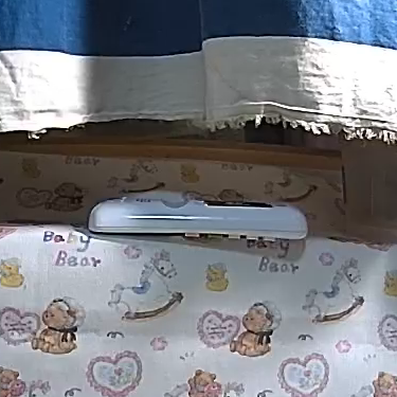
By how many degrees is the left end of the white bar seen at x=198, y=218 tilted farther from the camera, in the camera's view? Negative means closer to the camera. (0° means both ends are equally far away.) -2
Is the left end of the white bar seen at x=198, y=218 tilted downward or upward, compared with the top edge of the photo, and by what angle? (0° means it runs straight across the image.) 4 degrees up
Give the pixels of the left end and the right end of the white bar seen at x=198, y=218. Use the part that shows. x=88, y=213 and x=307, y=227
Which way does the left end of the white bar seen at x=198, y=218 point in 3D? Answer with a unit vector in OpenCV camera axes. (-1.00, -0.05, -0.04)
